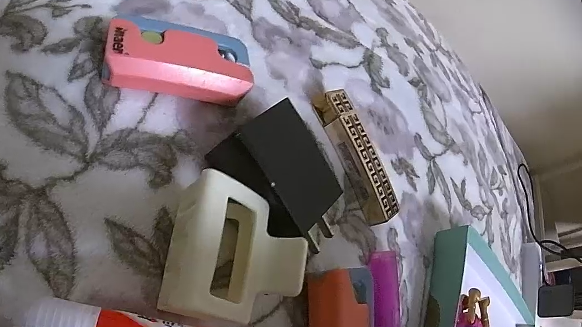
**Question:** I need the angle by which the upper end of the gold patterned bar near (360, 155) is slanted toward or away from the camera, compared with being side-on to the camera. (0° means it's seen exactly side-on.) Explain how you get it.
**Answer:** Ends: upper (325, 91); lower (389, 221)
Axis, lower to upper (right, down, forward): (-0.46, -0.89, 0.07)
Result: 0°

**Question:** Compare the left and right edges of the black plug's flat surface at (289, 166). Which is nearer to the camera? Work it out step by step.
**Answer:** Normal (right, down, forward): (0.63, -0.26, -0.73)
Result: left

